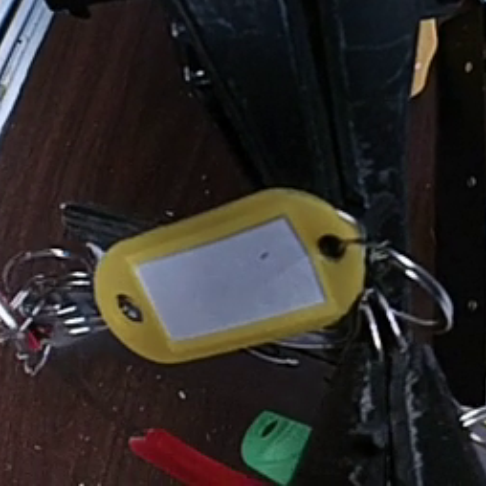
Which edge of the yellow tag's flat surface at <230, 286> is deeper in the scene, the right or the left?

left

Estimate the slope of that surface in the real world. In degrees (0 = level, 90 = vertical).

51°

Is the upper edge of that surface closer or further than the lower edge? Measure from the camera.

closer

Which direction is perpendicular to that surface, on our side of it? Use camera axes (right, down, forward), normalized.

[-0.30, 0.35, -0.88]

